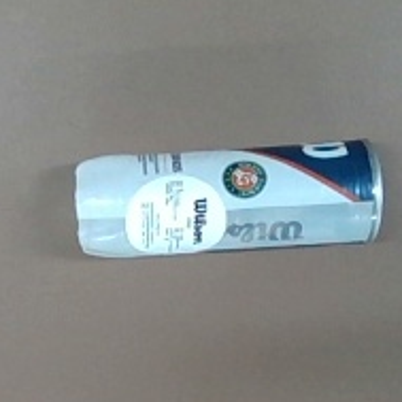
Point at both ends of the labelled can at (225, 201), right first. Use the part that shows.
(382, 197) and (75, 205)

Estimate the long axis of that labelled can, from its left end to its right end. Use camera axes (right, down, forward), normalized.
[0.99, -0.02, 0.12]

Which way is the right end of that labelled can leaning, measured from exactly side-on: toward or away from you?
away from me

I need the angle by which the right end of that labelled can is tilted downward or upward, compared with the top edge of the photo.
upward by 2°

